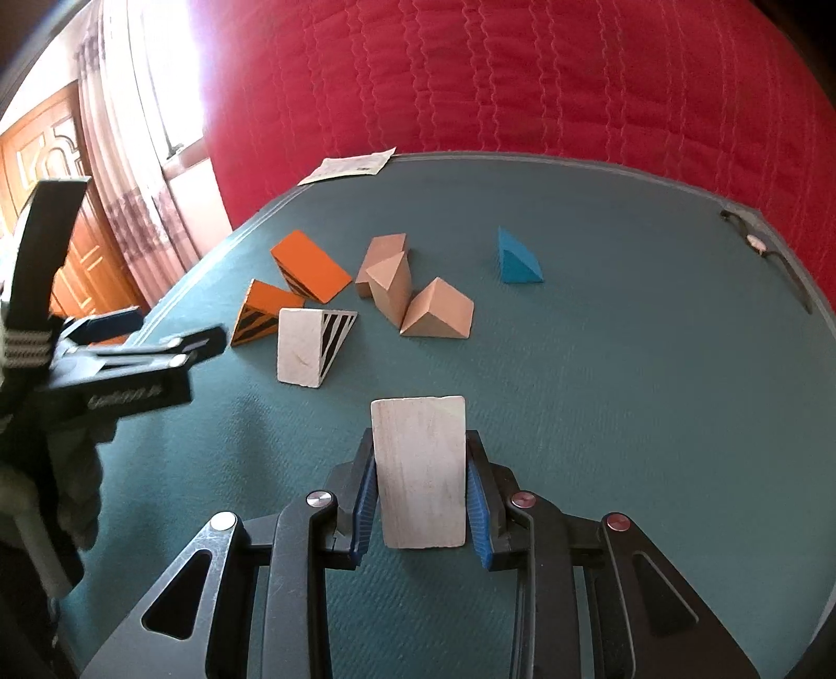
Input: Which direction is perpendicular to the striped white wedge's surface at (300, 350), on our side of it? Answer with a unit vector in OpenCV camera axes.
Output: (-0.29, 0.03, -0.96)
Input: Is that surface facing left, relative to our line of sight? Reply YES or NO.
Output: YES
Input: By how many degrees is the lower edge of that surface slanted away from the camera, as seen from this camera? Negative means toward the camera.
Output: 5
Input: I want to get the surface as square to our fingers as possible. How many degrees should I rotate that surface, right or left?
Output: turn it right by 18°
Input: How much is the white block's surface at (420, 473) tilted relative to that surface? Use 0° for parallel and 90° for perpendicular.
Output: 14°
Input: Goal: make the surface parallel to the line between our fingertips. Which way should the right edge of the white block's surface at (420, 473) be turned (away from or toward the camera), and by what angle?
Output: turn it away from the camera by 4°
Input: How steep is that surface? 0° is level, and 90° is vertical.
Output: 44°
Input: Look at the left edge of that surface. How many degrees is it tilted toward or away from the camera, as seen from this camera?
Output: away from the camera by 3°
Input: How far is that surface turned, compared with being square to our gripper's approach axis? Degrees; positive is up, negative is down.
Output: 12
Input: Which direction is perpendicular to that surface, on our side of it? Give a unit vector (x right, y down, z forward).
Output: (-0.06, 0.00, -1.00)
